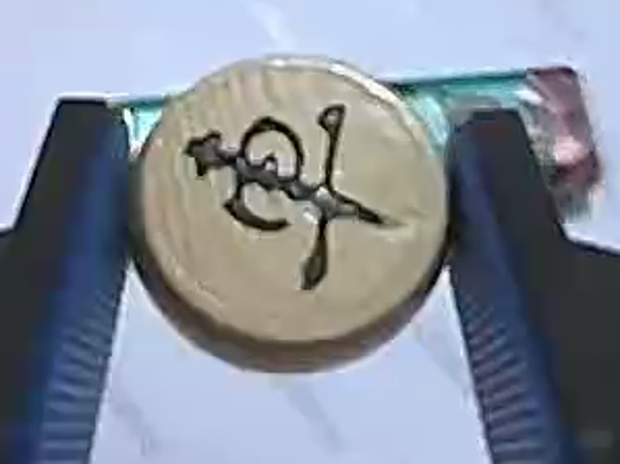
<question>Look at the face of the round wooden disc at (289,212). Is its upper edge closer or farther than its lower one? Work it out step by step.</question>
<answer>Normal (right, down, forward): x=-0.05, y=-0.24, z=-0.97
Result: Farther</answer>
